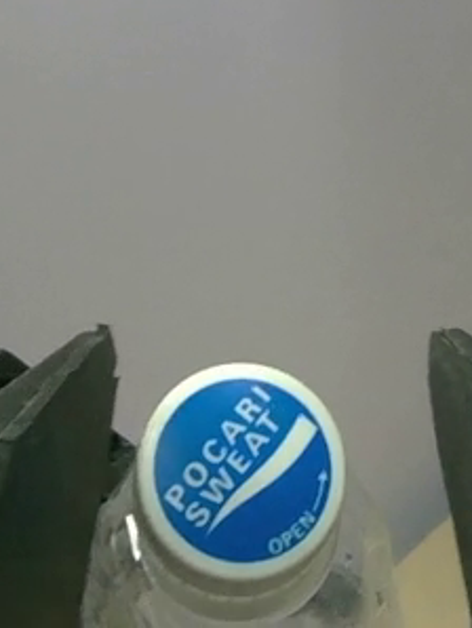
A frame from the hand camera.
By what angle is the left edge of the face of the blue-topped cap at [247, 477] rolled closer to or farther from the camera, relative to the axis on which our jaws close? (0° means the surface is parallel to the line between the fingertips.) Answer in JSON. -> {"direction": "closer", "degrees": 1}
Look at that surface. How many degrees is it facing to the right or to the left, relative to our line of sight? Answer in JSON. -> {"direction": "left", "degrees": 1}
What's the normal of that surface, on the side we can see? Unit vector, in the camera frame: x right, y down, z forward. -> x=-0.03, y=-0.09, z=-1.00
